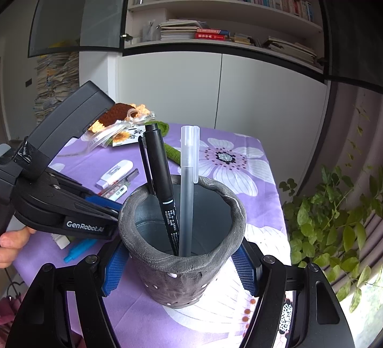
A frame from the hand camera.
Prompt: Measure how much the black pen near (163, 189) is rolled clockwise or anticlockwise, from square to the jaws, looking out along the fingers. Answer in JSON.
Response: {"direction": "anticlockwise", "degrees": 10}

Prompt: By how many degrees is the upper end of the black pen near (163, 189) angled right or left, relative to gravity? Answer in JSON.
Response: {"direction": "left", "degrees": 12}

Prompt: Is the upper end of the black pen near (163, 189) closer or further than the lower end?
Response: closer

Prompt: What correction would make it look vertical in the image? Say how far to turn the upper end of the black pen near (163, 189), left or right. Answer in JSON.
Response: {"turn": "right", "degrees": 12}

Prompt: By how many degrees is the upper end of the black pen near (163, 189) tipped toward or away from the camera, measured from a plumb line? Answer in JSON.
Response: {"direction": "away", "degrees": 21}

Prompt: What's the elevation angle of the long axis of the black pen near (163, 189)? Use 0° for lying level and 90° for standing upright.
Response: 67 degrees

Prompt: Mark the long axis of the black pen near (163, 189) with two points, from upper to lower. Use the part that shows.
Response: (150, 123) and (179, 255)

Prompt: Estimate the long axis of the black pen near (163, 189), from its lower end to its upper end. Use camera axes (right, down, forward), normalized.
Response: (-0.16, -0.96, -0.24)

